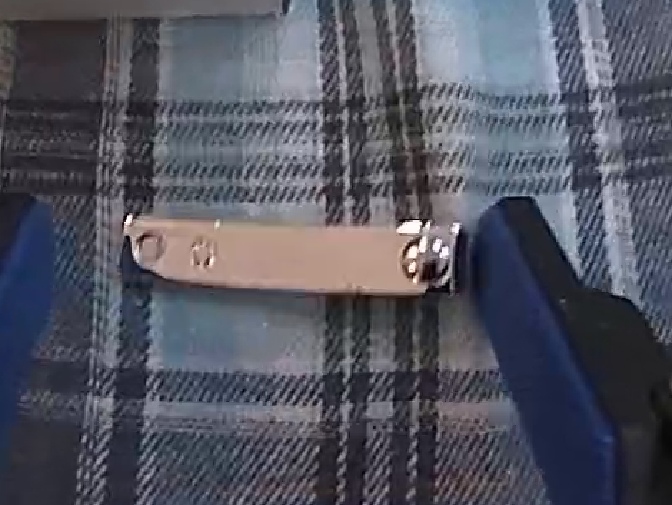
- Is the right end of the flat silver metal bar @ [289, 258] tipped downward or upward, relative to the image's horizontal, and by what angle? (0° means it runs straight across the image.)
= Downward by 2 degrees
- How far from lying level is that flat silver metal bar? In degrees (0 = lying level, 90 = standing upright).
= 7 degrees
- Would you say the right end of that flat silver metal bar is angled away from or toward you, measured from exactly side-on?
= Toward me
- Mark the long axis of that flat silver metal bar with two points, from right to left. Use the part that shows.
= [457, 262] and [122, 248]
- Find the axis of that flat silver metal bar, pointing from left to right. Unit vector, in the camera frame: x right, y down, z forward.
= x=0.99, y=0.04, z=-0.13
